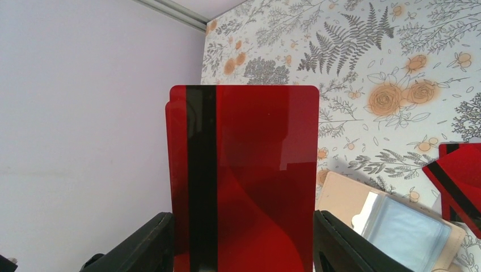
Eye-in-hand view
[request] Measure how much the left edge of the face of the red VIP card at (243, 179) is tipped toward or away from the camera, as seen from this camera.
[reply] 2 deg toward the camera.
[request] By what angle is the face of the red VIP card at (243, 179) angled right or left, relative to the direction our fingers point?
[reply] 4 deg right.
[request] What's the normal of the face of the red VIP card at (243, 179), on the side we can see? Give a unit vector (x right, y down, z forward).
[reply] x=0.02, y=0.05, z=-1.00
